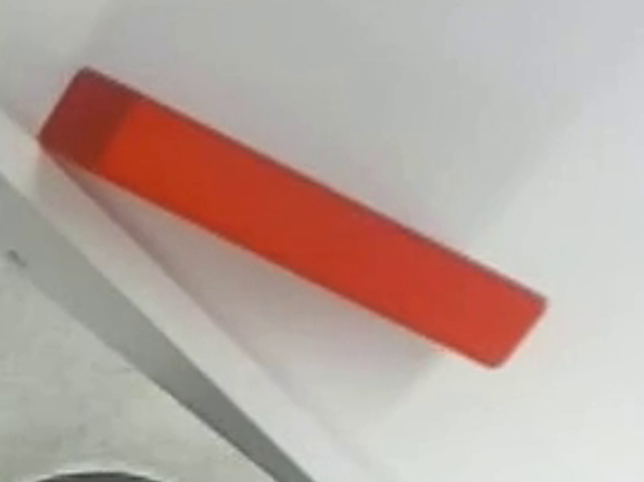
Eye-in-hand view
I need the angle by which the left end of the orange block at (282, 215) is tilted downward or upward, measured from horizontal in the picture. Up by 27°
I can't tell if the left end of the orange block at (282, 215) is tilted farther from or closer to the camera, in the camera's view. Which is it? Closer
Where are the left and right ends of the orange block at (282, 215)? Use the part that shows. (59, 100) and (523, 339)
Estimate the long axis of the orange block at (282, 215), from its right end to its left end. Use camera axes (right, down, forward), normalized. x=-0.76, y=-0.47, z=-0.46
